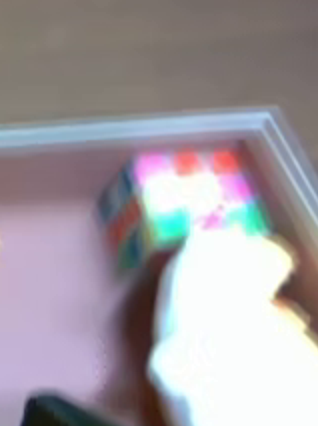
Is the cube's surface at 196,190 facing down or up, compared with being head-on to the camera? Up
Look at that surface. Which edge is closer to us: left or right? Left
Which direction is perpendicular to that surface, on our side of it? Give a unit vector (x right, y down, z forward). x=0.37, y=-0.45, z=-0.81
